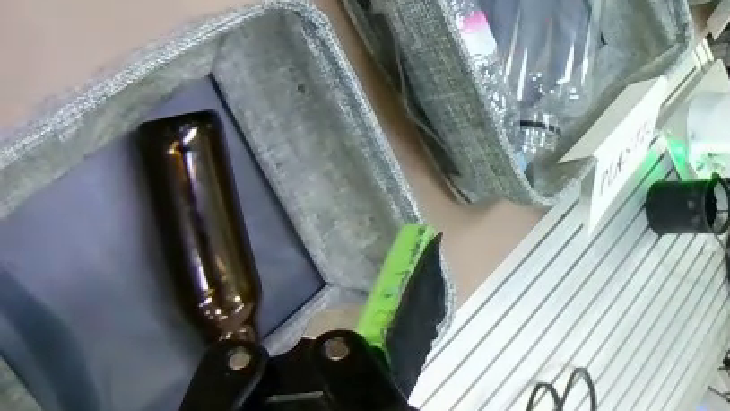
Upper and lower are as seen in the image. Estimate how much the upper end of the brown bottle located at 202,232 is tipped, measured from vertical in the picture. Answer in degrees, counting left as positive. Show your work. Ends: upper 174,117; lower 238,346
Result: 16
